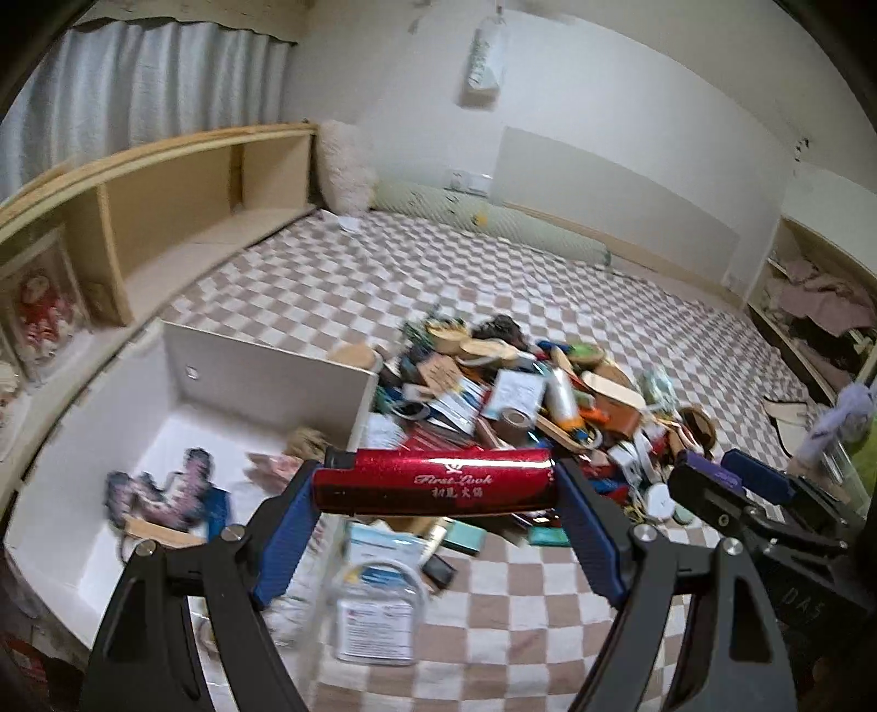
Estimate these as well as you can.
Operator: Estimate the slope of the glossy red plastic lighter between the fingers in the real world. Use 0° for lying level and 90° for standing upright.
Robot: 8°
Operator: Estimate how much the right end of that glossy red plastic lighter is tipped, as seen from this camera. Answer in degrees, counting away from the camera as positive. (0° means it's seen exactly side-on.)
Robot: 4
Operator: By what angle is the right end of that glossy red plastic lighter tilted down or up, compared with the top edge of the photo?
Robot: Up by 2°
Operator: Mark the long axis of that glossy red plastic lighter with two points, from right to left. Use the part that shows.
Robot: (x=555, y=476) and (x=313, y=482)
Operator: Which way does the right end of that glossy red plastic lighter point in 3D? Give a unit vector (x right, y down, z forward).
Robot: x=1.00, y=0.00, z=0.08
